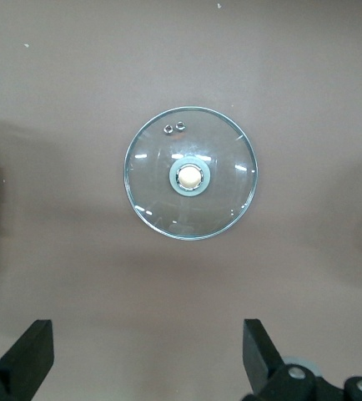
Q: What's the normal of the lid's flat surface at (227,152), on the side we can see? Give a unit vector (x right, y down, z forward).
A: (-0.01, 0.14, -0.99)
